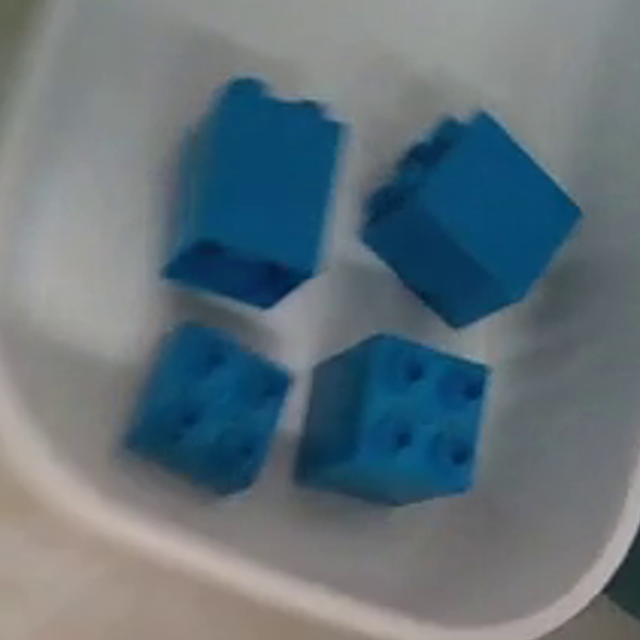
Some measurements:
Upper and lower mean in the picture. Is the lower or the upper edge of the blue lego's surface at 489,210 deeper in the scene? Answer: Upper
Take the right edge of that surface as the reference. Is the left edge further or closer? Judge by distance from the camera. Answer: Closer
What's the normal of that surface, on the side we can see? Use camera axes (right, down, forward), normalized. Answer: [0.37, -0.22, -0.90]
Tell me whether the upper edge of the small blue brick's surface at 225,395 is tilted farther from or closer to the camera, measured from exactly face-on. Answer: Farther
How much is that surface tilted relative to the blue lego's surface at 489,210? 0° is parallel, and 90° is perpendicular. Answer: 2 degrees
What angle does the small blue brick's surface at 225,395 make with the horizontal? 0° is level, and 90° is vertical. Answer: 5 degrees
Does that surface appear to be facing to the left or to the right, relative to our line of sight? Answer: Right
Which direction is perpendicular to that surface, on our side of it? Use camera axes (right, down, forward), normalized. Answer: [0.35, -0.19, -0.92]
